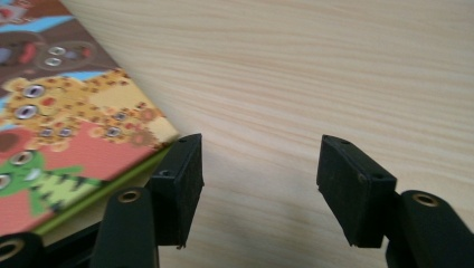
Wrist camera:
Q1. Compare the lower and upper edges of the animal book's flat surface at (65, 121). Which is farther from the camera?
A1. upper

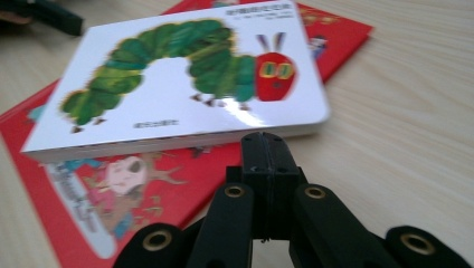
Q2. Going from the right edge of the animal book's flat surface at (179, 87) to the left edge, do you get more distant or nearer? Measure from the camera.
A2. more distant

